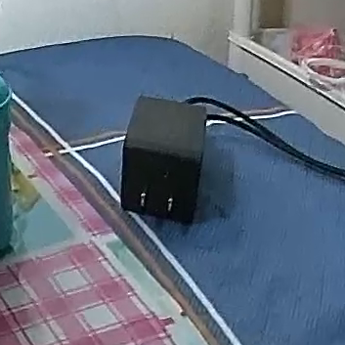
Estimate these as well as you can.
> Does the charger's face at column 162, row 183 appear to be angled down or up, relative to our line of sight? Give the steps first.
Normal (right, down, forward): [-0.06, 0.45, -0.89]
Result: Down
